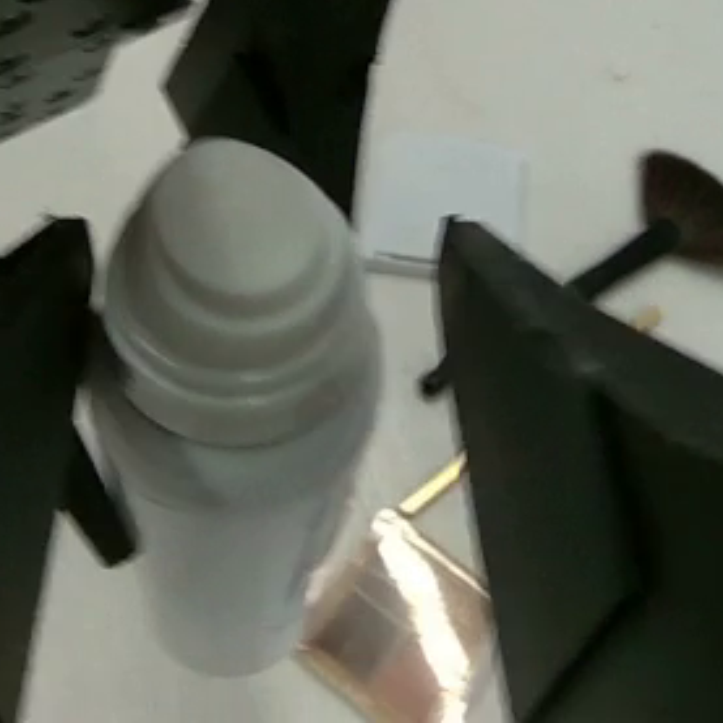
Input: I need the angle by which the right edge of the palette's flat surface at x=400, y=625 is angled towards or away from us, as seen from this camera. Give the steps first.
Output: Normal (right, down, forward): (0.04, -0.38, -0.92)
Result: Away from us by 4 degrees.
